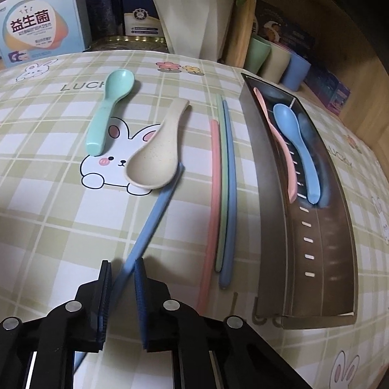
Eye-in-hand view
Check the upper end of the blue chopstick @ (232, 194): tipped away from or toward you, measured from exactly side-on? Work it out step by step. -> Ends: upper (224, 100); lower (224, 289)
Axis, lower to upper (right, down, forward): (0.12, -0.81, 0.58)
Result: away
